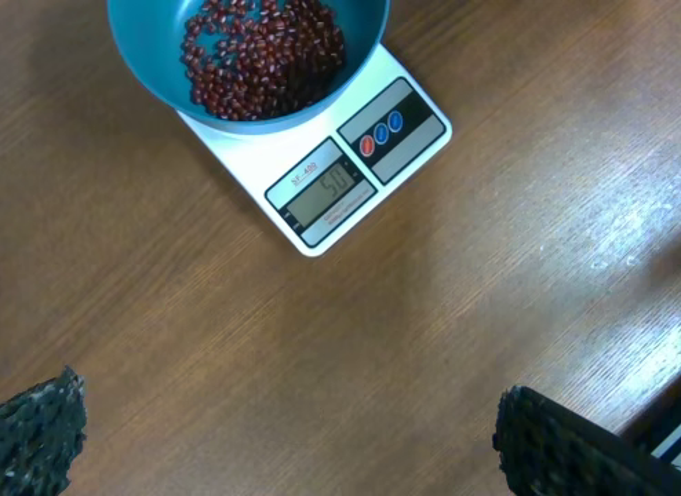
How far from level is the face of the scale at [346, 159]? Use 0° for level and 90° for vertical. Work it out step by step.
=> Normal (right, down, forward): (0.15, -0.03, -0.99)
Up: (0.08, -0.12, -0.99)
Result: 7°.
